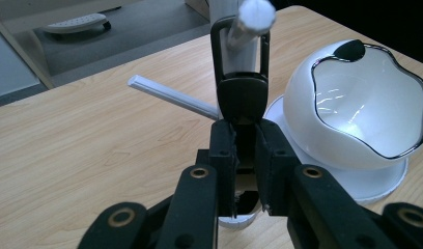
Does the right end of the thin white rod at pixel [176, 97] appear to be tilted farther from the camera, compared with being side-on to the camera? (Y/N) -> Y
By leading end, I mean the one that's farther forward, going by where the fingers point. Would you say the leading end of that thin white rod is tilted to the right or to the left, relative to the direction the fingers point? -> right
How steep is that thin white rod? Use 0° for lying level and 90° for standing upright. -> 33 deg
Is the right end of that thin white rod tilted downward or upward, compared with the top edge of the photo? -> down
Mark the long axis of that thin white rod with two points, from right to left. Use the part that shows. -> [219, 115] and [129, 78]
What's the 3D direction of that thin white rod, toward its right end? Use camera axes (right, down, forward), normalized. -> [0.86, 0.33, 0.39]
